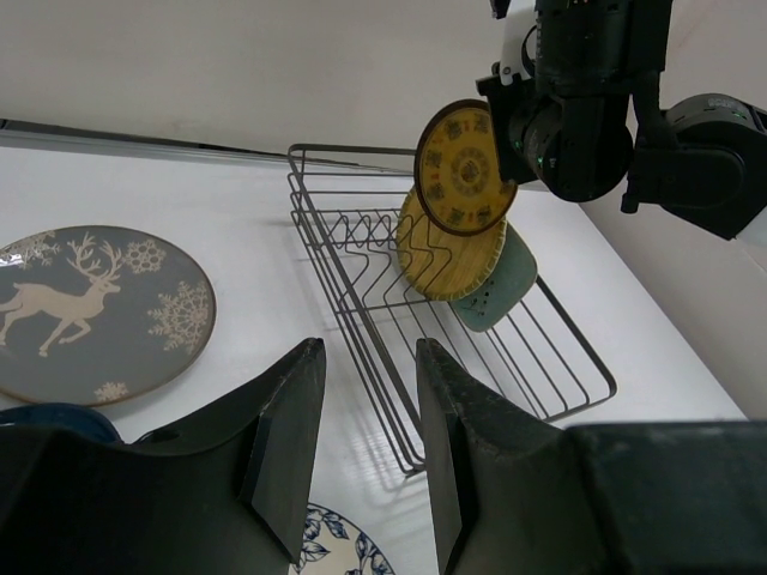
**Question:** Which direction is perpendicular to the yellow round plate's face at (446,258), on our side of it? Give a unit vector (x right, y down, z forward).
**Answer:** (-0.75, -0.09, -0.65)

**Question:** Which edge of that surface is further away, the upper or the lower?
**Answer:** the upper edge

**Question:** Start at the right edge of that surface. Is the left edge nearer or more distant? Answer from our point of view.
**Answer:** more distant

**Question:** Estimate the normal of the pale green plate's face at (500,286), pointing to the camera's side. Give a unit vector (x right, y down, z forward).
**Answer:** (-0.79, 0.04, -0.61)

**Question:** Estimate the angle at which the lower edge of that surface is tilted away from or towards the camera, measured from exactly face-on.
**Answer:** away from the camera by 3°

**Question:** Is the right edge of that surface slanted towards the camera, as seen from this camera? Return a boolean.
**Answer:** true

